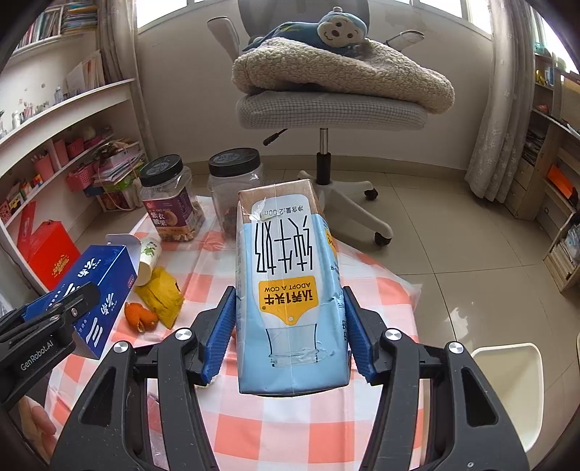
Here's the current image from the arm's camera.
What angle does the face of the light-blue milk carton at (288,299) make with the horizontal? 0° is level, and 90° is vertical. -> 18 degrees
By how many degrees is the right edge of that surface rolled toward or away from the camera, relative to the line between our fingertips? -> Toward the camera by 6 degrees
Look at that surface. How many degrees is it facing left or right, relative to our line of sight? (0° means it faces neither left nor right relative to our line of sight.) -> Left by 6 degrees
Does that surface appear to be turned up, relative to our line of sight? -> Yes
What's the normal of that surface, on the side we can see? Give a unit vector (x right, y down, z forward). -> [-0.10, -0.51, -0.86]
